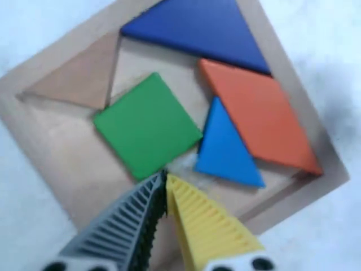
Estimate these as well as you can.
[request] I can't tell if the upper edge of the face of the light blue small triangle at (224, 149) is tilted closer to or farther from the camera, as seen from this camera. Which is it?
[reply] Closer
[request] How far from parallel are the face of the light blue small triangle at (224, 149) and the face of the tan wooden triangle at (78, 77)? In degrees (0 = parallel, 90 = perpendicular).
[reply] 4°
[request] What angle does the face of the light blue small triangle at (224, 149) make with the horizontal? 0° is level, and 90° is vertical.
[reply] 3°
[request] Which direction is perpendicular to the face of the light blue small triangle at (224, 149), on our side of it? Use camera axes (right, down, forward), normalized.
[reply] x=0.06, y=0.12, z=-0.99
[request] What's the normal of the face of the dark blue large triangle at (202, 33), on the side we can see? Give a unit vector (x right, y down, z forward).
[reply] x=0.03, y=0.08, z=-1.00
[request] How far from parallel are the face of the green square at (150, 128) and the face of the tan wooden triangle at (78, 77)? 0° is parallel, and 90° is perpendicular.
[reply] 5°
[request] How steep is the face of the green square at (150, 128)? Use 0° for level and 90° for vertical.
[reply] 3°
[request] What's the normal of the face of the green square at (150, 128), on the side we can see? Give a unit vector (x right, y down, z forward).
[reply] x=-0.01, y=0.11, z=-0.99
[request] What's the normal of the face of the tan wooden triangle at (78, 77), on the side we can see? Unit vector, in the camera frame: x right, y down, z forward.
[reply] x=0.04, y=0.19, z=-0.98
